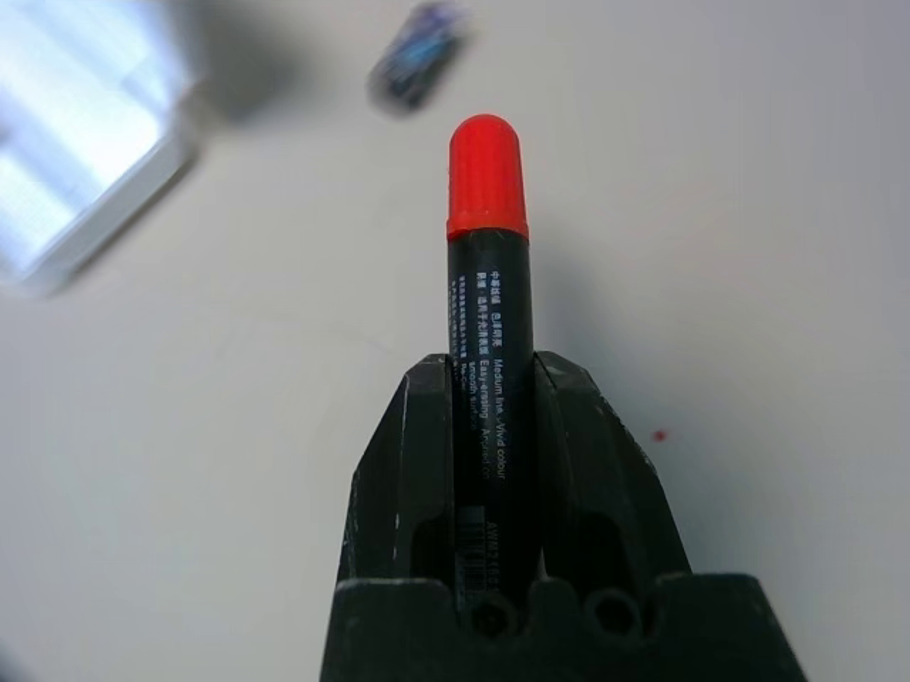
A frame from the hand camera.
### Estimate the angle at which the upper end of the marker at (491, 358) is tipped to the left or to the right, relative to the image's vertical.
Left by 1°

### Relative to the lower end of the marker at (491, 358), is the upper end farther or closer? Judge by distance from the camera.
Farther

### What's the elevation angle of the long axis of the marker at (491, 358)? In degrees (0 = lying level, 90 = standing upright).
5°

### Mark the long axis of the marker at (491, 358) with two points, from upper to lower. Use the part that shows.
(485, 115) and (496, 607)

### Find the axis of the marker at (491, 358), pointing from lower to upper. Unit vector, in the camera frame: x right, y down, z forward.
(-0.01, -0.97, 0.26)

